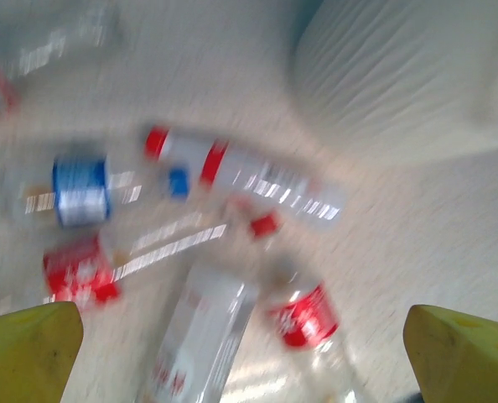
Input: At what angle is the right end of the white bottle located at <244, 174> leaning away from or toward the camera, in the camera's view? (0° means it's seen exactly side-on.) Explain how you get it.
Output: Ends: right <341, 212>; left <147, 136>
Axis, left to right (right, down, forward): [0.93, 0.36, 0.05]
Result: 1° away
